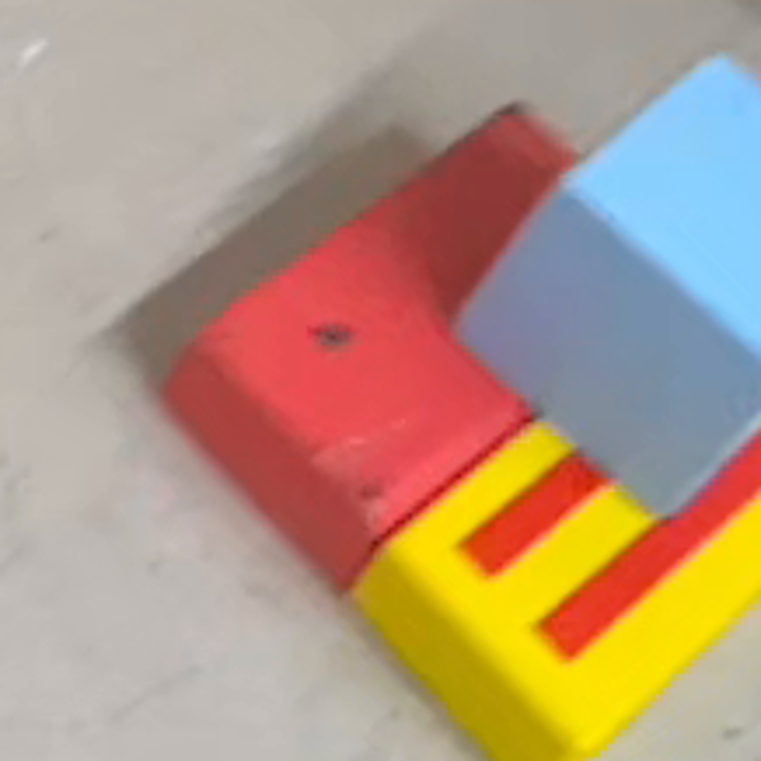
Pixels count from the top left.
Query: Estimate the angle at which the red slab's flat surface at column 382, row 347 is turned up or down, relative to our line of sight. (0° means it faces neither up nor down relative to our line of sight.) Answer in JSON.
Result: {"direction": "up", "degrees": 35}
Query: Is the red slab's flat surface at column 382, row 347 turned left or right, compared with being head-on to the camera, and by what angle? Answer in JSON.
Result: {"direction": "right", "degrees": 24}
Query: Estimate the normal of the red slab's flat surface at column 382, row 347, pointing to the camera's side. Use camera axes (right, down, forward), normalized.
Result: x=0.35, y=-0.52, z=-0.78
